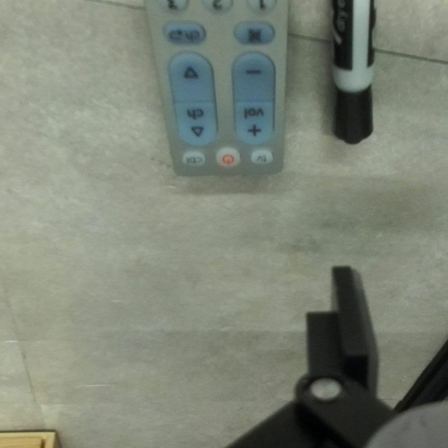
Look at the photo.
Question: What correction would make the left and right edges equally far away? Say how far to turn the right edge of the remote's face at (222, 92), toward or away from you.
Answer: turn it away from me by 1°

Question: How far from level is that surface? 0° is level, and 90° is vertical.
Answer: 4°

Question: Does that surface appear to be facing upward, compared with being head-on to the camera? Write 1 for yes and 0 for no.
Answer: 0

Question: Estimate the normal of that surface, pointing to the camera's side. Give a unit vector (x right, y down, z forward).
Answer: (0.00, 0.75, -0.67)

